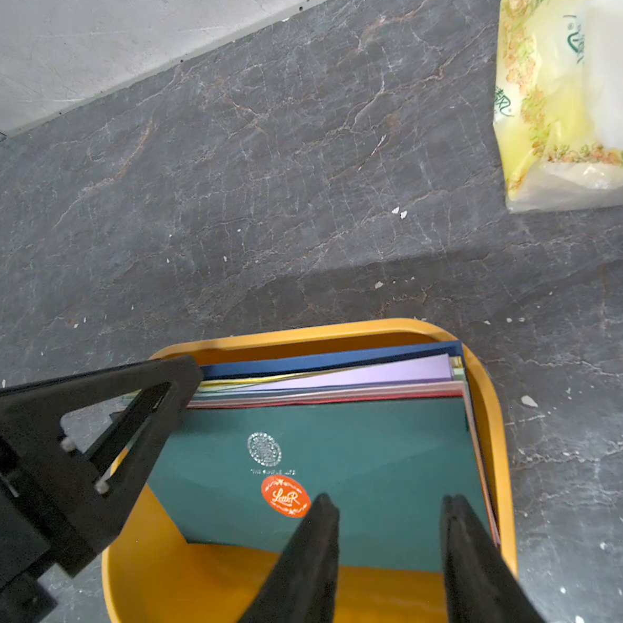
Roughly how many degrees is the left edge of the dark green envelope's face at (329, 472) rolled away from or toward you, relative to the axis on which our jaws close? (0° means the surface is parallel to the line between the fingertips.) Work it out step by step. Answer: Normal (right, down, forward): [-0.44, 0.40, -0.80]
Line between the fingertips: [0.97, 0.01, -0.23]
Result: 14° away
